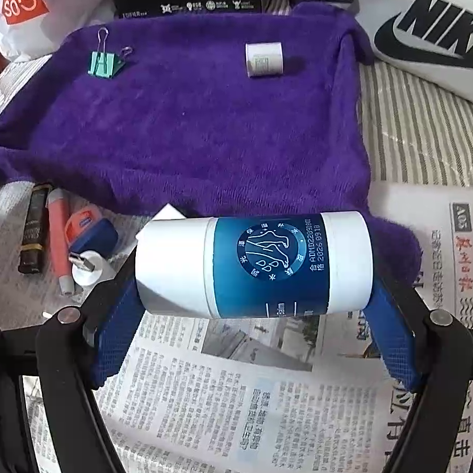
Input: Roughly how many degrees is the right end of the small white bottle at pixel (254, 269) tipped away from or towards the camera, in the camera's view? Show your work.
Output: Ends: right (372, 260); left (135, 269)
Axis, left to right (right, down, forward): [0.99, -0.04, -0.13]
Result: 5° towards the camera
